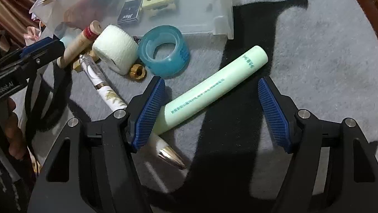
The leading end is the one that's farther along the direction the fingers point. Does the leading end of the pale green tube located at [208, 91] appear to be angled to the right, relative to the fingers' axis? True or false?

true

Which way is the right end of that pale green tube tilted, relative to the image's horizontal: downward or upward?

up

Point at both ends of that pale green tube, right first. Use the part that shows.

[263, 49] and [151, 128]

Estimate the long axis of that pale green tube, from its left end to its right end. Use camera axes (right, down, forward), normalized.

x=0.82, y=-0.56, z=-0.14

